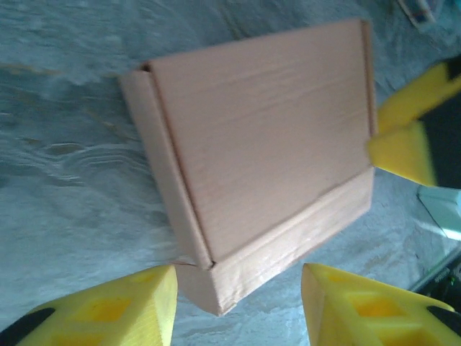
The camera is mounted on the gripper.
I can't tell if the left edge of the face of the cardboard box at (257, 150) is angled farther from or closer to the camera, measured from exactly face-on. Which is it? Closer
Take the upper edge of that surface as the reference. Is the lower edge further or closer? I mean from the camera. Further
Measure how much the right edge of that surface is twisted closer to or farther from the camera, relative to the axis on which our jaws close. Farther by 33 deg
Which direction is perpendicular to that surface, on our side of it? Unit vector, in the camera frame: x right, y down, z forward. [0.52, 0.18, -0.83]
